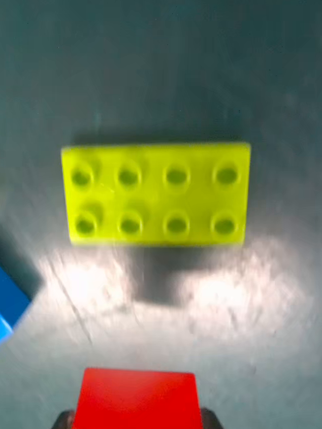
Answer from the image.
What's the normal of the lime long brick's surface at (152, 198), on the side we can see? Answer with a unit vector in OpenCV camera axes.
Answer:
(-0.02, 0.18, -0.98)
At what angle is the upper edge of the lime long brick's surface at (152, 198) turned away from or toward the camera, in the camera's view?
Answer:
toward by 8 deg
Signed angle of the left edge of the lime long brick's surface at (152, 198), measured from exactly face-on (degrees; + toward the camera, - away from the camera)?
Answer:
-2
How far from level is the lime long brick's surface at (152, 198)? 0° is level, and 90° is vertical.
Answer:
4 deg
